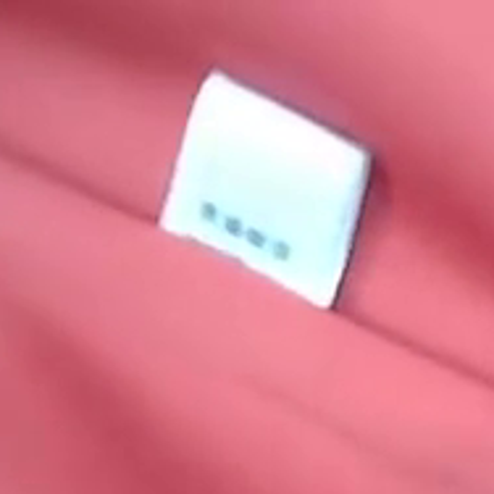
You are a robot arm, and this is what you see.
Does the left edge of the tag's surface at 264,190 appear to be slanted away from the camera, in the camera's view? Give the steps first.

Normal (right, down, forward): (-0.41, 0.17, -0.90)
Result: yes

